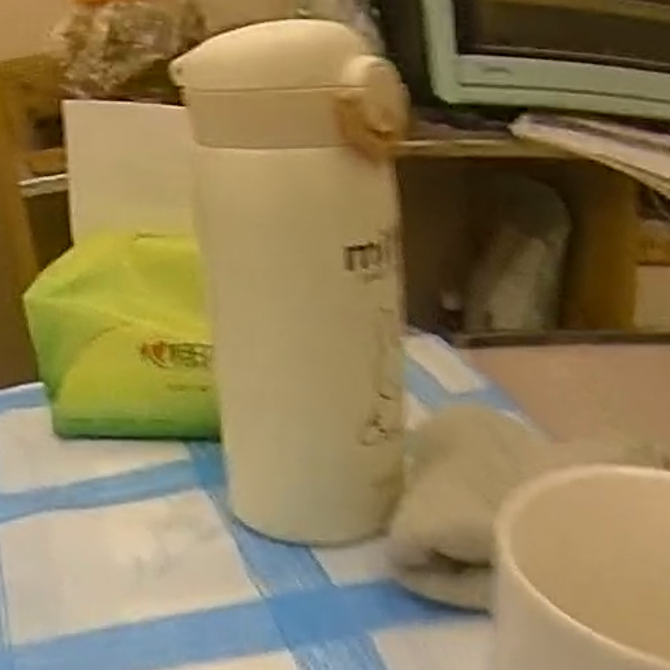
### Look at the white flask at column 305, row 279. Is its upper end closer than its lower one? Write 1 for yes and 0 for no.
1

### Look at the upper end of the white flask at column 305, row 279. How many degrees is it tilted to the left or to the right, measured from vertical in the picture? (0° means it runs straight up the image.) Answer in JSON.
{"direction": "left", "degrees": 1}

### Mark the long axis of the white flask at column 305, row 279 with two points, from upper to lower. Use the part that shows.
column 294, row 18 and column 304, row 546

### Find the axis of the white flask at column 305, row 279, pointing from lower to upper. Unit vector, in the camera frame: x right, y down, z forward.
x=0.03, y=-0.94, z=-0.34

